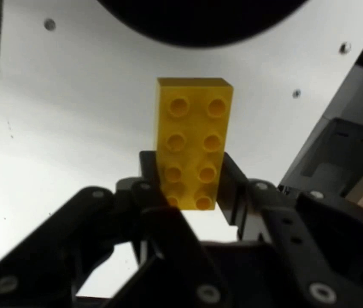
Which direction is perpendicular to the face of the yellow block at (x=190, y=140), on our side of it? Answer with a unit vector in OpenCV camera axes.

[0.12, 0.37, -0.92]

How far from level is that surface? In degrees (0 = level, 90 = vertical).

13°

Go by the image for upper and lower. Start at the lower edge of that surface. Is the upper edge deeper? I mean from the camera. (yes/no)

no

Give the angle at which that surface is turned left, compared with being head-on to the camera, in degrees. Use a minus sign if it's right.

-9

